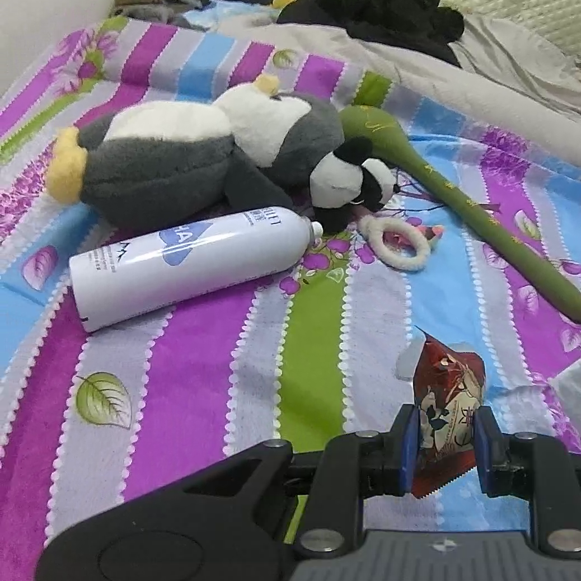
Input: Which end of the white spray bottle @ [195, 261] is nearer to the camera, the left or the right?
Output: The left end.
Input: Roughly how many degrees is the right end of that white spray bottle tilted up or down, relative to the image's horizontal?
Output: Up by 16°.
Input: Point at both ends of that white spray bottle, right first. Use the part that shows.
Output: [321, 229] and [75, 301]
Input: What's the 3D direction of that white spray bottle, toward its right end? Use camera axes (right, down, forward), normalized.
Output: x=0.86, y=-0.27, z=0.44
